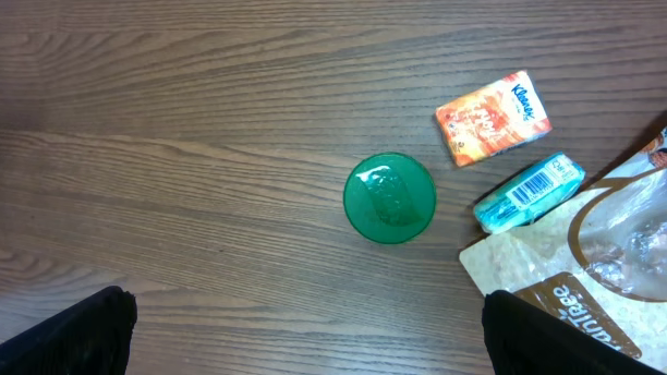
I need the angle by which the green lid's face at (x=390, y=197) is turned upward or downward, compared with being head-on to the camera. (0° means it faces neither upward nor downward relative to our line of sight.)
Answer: Down by 7°
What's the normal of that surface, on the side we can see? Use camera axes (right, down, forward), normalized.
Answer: (-0.22, 0.09, -0.97)
